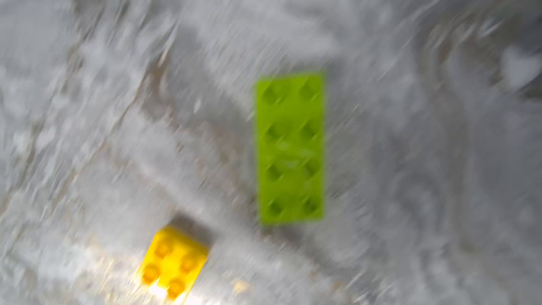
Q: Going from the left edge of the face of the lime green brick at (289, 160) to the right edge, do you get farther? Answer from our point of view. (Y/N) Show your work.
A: Normal (right, down, forward): x=0.07, y=-0.06, z=-1.00
Result: Y
